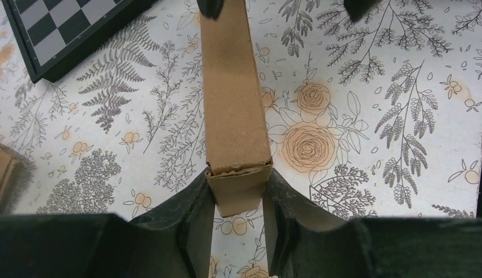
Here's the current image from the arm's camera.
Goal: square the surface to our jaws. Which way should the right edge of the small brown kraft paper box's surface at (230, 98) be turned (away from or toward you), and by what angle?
Turn it 2 deg away from me

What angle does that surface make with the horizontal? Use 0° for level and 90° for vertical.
14 deg

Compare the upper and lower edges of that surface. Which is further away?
The upper edge

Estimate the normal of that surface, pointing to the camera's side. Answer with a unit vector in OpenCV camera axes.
[-0.05, -0.42, -0.91]

